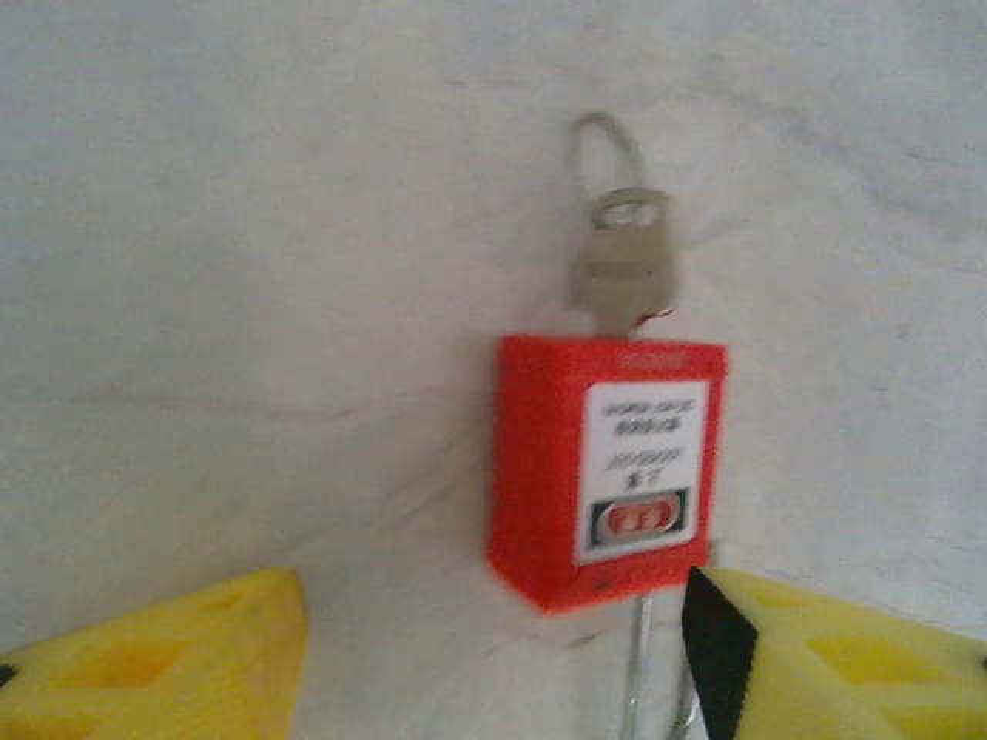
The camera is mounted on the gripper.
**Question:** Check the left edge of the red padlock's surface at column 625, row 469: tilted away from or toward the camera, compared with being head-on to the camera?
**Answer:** toward

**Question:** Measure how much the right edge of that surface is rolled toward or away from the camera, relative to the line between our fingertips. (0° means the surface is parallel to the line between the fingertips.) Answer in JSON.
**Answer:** {"direction": "away", "degrees": 29}

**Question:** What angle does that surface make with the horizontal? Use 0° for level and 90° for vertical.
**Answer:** 1 degree

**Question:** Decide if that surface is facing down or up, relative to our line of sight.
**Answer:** down

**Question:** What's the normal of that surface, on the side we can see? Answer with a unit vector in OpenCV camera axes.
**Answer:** [0.49, 0.11, -0.87]

